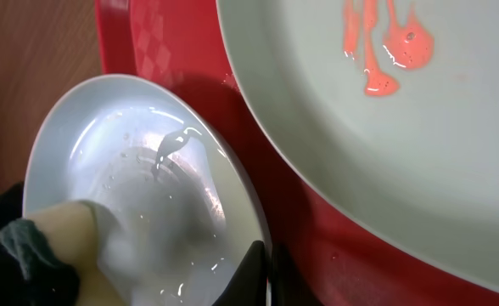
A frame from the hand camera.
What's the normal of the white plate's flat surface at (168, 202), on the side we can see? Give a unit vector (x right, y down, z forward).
(-0.53, 0.07, -0.85)
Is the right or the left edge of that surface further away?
the left edge
